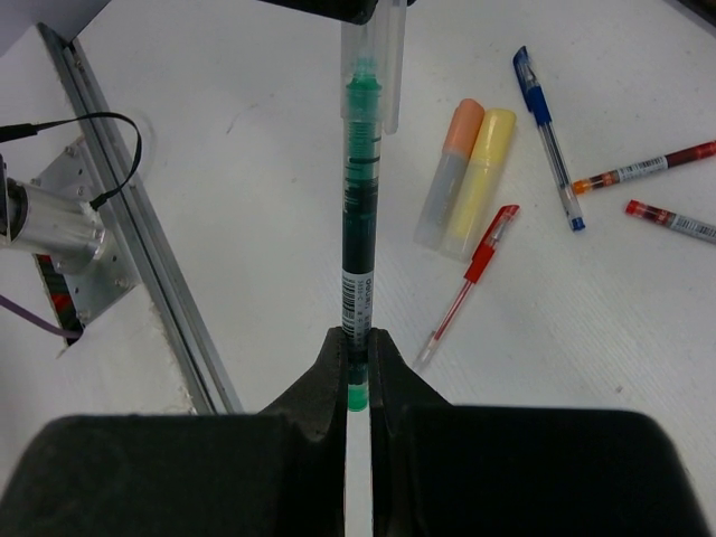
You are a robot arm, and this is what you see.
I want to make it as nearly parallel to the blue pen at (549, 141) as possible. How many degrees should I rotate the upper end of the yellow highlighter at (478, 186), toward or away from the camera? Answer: turn it 8° away from the camera
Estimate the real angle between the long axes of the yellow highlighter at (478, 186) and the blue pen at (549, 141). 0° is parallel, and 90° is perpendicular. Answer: 34°
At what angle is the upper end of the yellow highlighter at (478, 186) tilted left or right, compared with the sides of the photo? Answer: 18° right
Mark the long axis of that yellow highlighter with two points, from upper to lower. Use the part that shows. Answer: (504, 109) and (455, 258)
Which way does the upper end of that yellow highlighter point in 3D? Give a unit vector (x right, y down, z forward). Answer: x=0.30, y=-0.95, z=-0.08
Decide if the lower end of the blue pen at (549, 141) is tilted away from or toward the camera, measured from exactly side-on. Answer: toward
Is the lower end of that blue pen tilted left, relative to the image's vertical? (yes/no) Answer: no
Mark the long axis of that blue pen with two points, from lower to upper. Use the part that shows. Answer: (579, 230) and (518, 49)
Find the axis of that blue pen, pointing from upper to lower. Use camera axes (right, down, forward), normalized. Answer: x=0.22, y=0.96, z=-0.19
